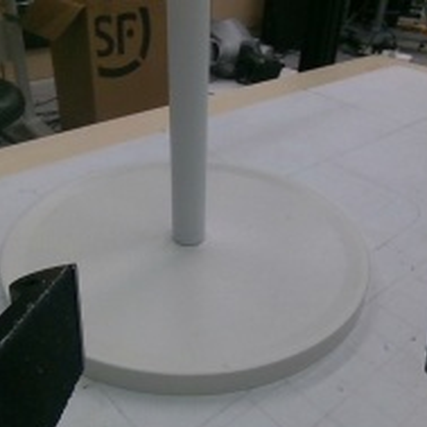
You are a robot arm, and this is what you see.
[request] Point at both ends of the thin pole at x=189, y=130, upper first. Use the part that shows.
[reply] x=188, y=0 and x=189, y=245
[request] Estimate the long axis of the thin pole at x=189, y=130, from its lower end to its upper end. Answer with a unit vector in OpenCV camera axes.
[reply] (0.03, -0.87, -0.50)
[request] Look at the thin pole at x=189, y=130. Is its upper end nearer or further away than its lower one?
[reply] Nearer.
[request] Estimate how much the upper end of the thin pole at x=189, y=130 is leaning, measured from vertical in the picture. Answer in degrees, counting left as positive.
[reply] 0
